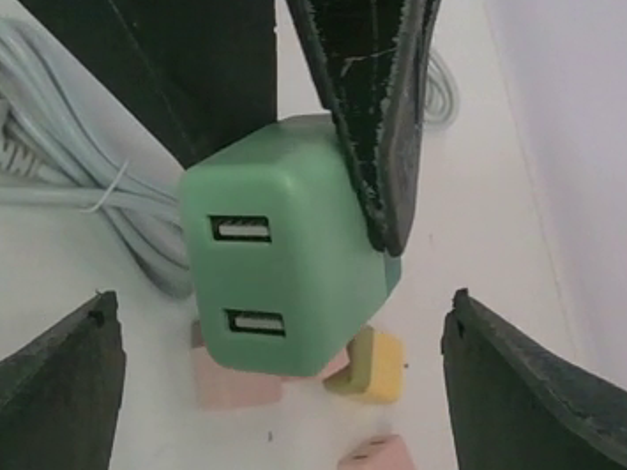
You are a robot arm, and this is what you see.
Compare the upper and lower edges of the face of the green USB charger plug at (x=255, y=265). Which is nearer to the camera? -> Upper.
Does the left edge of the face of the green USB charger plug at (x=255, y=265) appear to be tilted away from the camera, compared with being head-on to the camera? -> Yes.
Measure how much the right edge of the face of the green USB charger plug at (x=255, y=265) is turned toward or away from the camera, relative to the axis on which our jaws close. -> 25 degrees toward.
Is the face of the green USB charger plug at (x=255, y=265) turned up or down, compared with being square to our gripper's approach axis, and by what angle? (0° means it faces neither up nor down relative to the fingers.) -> 27 degrees up.
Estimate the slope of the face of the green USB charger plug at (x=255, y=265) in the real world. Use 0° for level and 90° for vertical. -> 78 degrees.
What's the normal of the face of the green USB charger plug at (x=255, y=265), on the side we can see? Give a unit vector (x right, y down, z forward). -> [-0.39, 0.38, -0.84]
